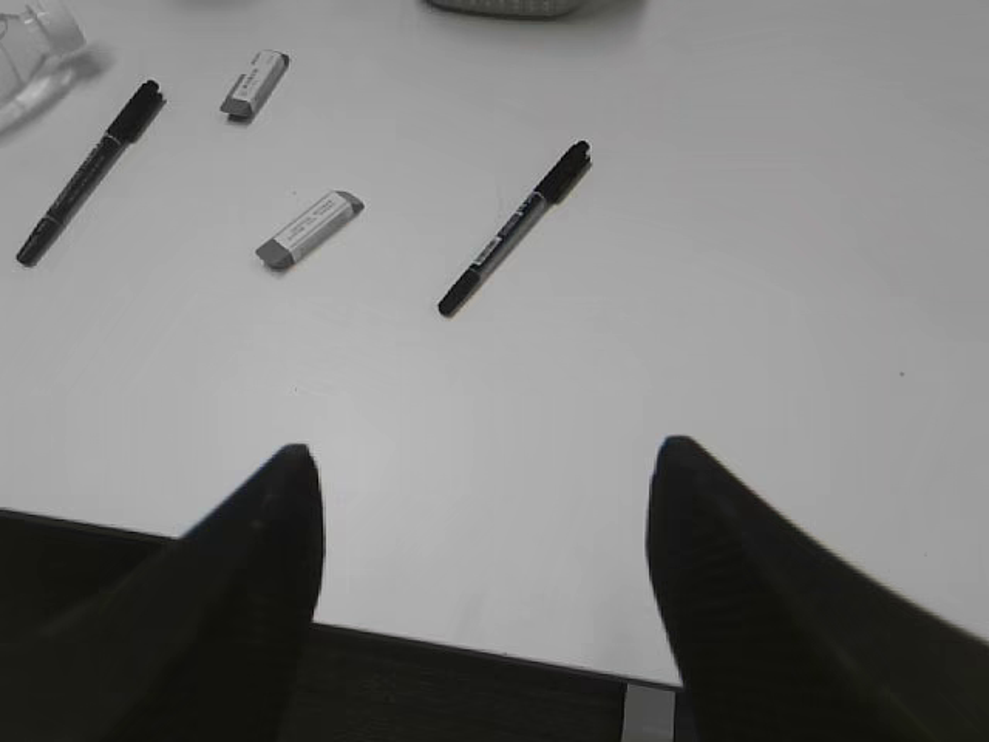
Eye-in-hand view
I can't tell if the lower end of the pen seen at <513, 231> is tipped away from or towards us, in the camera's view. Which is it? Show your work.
Ends: lower <440, 312>; upper <589, 145>
Axis, upper to lower (right, down, forward): x=-0.59, y=0.72, z=-0.37
Result: towards

